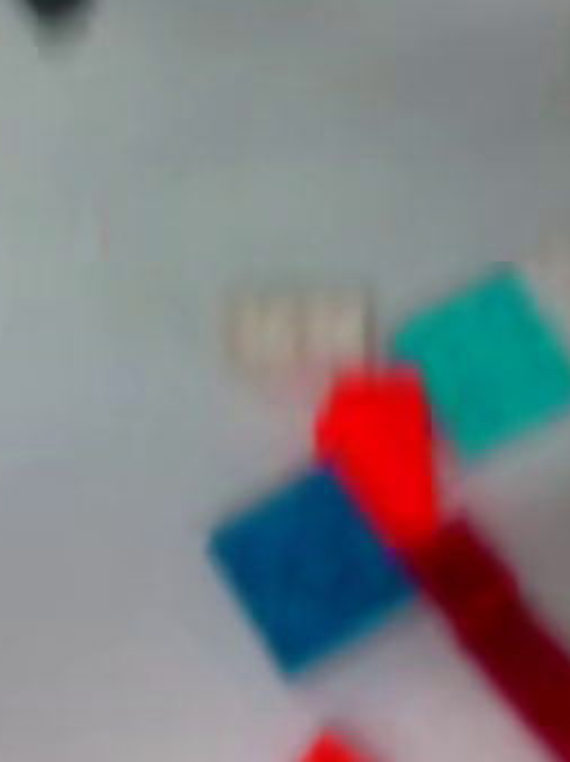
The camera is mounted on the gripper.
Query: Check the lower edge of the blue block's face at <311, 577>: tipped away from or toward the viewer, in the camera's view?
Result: Toward.
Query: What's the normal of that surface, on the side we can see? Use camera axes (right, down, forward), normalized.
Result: (-0.07, -0.30, -0.95)
